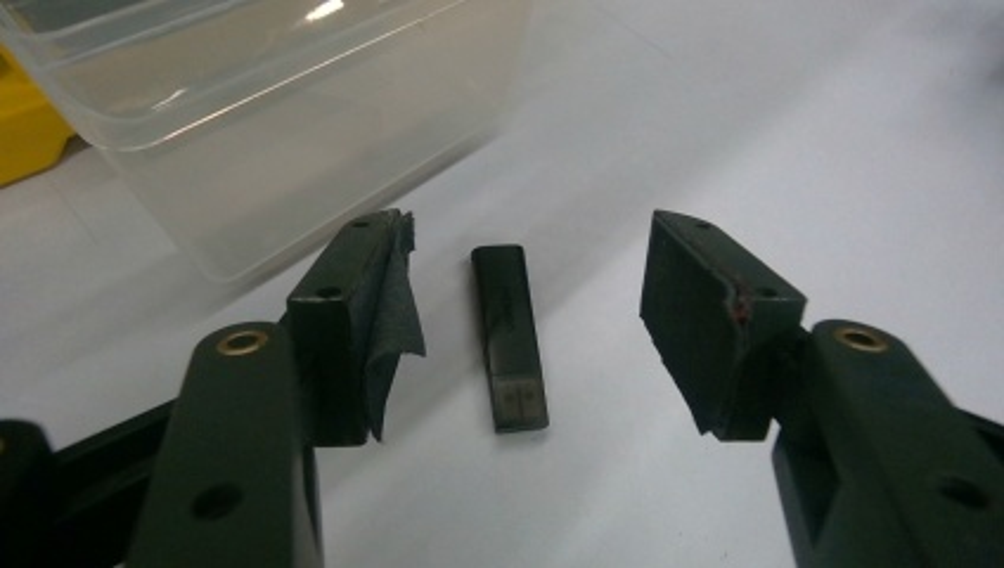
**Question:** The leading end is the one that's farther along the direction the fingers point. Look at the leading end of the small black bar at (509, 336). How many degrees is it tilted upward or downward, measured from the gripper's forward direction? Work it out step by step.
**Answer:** Ends: upper (496, 245); lower (522, 431)
Axis, lower to upper (right, down, forward): [-0.13, -0.89, 0.44]
Fingers: [0.00, -0.30, 0.95]
Result: 46 degrees up

